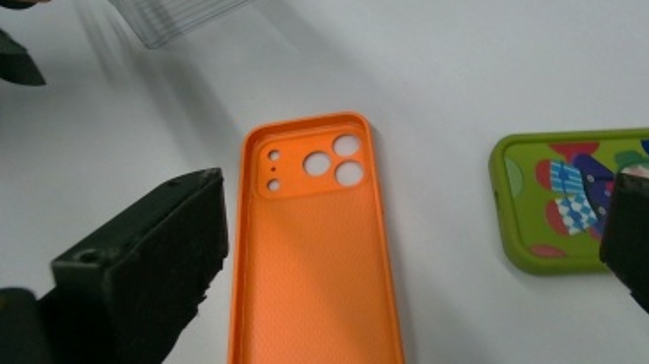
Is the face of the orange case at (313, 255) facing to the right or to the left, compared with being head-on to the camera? to the left
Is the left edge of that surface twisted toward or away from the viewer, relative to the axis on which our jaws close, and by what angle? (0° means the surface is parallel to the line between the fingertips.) away from the viewer by 6°
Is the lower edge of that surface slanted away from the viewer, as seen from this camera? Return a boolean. false
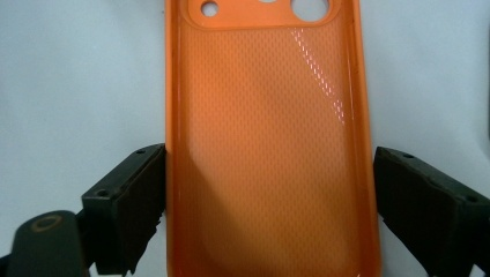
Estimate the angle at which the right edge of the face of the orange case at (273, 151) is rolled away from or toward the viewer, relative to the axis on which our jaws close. toward the viewer by 2°
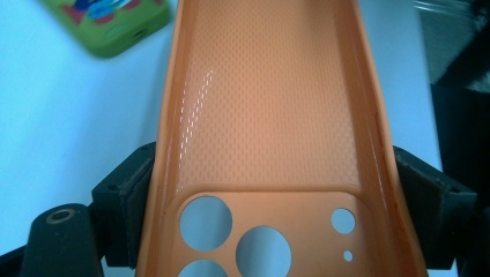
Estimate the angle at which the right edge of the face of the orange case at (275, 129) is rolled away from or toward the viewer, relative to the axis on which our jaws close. 0°
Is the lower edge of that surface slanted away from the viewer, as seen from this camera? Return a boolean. false
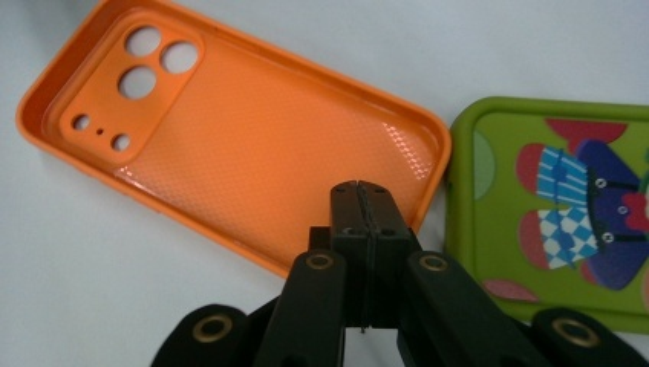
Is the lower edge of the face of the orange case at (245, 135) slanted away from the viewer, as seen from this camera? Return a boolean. false
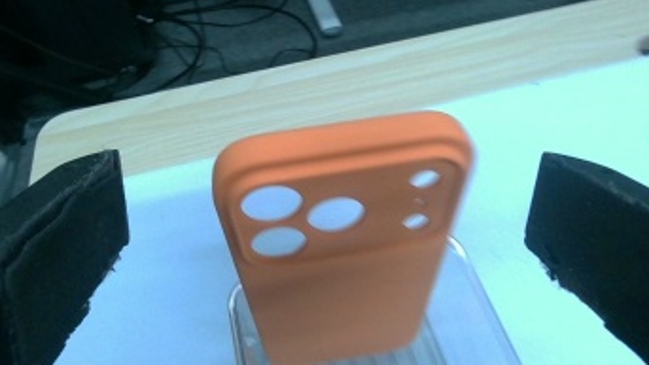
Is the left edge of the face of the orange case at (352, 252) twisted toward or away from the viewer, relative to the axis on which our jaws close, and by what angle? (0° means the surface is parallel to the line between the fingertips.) toward the viewer by 7°
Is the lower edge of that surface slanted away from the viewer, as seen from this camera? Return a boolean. true
